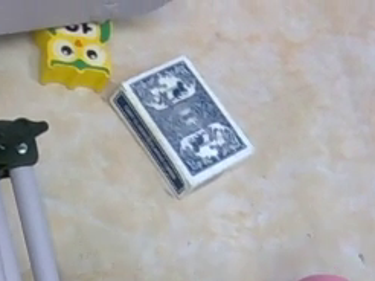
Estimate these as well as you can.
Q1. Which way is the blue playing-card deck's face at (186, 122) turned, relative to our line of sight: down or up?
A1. Up.

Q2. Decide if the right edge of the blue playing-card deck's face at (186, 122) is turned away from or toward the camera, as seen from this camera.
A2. Away.

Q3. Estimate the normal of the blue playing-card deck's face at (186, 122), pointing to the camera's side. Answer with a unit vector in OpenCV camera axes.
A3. x=0.48, y=-0.52, z=-0.71

